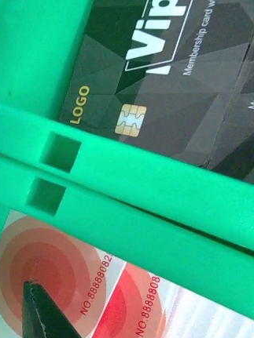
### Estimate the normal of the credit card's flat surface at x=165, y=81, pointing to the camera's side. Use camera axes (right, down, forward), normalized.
[-0.04, -0.06, -1.00]

